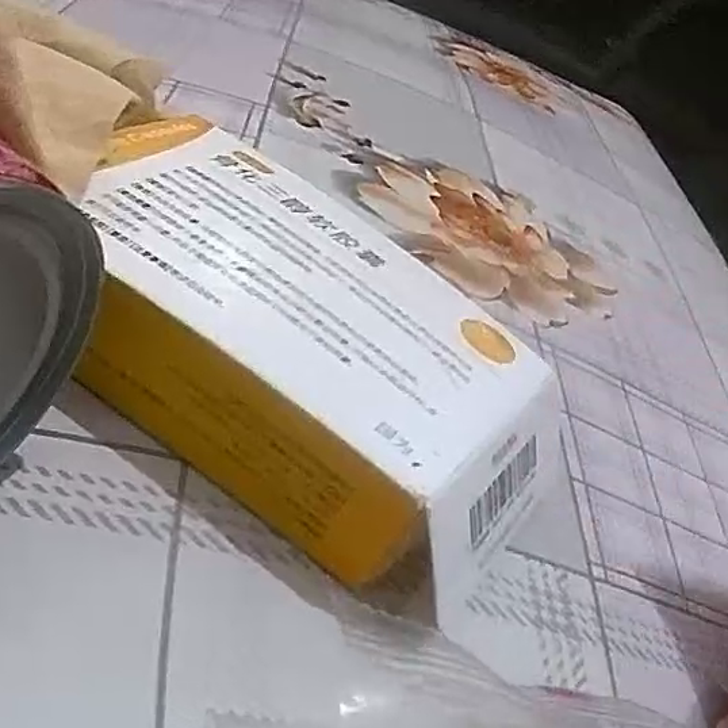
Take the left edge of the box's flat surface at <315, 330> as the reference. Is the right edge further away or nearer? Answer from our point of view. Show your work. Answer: Normal (right, down, forward): (0.45, -0.70, -0.56)
Result: Further away.
